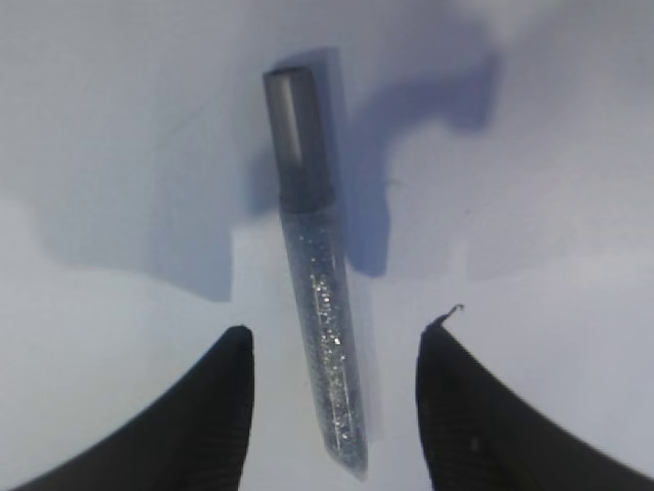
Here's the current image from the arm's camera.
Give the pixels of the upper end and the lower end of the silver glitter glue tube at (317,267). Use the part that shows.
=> (288,68) and (349,480)
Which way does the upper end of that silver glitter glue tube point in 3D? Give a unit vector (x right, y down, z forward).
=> x=-0.12, y=-0.88, z=-0.46
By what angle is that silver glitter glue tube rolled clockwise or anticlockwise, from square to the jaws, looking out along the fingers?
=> anticlockwise by 7 degrees
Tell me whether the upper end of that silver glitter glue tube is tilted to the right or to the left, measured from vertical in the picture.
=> to the left
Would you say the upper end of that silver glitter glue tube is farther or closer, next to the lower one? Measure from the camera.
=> closer
